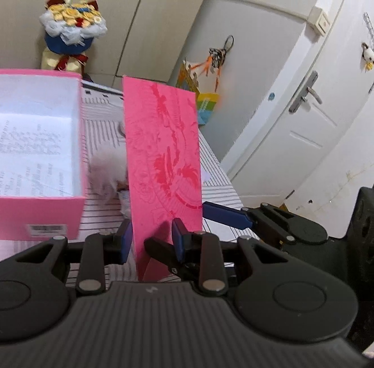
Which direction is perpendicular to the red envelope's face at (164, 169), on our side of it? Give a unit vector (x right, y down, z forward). (0.72, -0.01, -0.69)
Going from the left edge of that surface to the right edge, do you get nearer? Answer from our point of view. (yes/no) no
